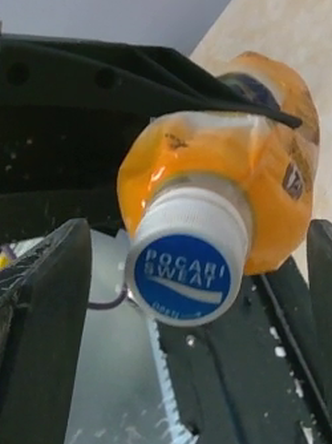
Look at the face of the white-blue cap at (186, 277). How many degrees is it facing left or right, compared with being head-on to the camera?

8° left

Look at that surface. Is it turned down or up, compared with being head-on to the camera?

down

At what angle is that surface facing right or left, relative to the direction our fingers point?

6° left

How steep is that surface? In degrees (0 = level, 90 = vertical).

64°

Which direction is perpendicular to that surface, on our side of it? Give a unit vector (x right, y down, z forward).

(-0.16, 0.36, -0.92)

